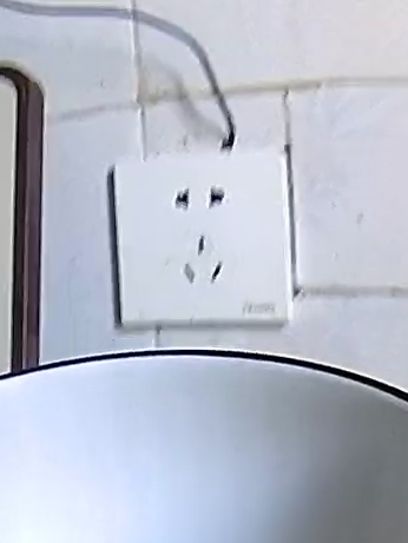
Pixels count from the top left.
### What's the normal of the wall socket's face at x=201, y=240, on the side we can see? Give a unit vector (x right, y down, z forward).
x=-0.32, y=-0.11, z=-0.94

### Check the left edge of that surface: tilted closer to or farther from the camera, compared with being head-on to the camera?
farther from the camera

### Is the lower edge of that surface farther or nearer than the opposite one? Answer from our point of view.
nearer

